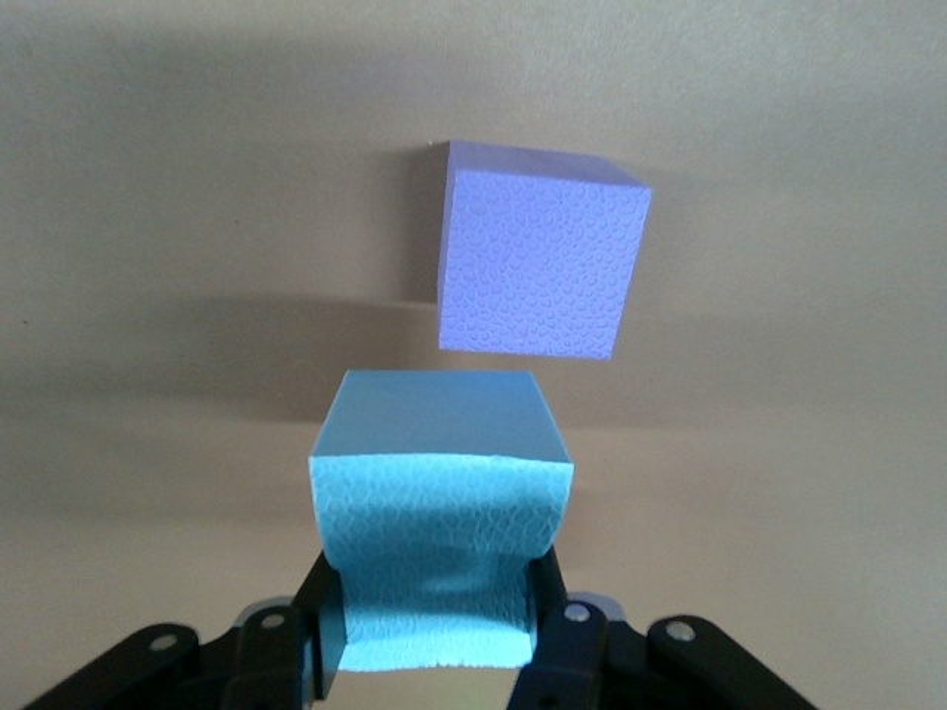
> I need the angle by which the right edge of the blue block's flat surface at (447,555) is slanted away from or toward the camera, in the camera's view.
0°
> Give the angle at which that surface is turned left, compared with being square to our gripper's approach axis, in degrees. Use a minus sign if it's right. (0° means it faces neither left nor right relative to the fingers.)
-2
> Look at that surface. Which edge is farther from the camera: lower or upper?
The lower edge
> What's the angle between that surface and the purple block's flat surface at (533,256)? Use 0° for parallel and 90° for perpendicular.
10°
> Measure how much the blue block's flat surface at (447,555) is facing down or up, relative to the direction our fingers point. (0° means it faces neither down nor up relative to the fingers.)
Down by 11°
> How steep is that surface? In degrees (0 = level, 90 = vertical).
11°
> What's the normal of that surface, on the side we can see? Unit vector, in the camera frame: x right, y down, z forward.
(0.04, 0.30, -0.95)
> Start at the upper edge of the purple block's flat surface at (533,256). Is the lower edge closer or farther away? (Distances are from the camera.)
Farther away
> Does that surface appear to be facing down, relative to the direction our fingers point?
Yes
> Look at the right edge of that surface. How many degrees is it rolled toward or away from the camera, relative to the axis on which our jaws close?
Away from the camera by 3°
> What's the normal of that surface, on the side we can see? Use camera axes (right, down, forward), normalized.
(0.06, 0.46, -0.89)
